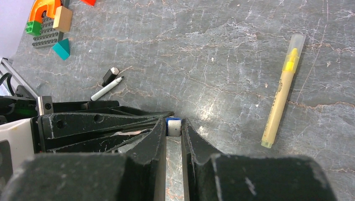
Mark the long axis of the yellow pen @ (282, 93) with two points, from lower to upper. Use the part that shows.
(265, 147) and (300, 34)

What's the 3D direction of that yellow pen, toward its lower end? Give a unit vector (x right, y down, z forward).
x=-0.29, y=0.96, z=0.01

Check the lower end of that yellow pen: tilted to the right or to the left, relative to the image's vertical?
To the left

